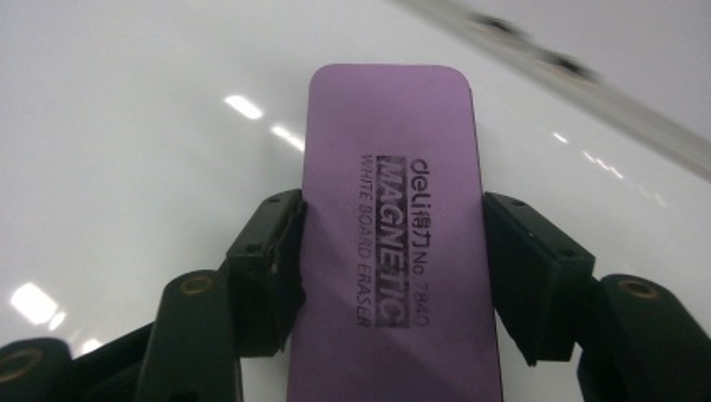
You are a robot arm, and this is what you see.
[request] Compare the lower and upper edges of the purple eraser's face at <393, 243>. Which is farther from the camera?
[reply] The upper edge.
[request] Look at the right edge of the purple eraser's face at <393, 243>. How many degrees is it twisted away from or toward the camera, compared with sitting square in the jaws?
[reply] Toward the camera by 2 degrees.
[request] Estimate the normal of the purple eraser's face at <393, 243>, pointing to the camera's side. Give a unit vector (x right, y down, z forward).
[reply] x=-0.02, y=-0.29, z=-0.96
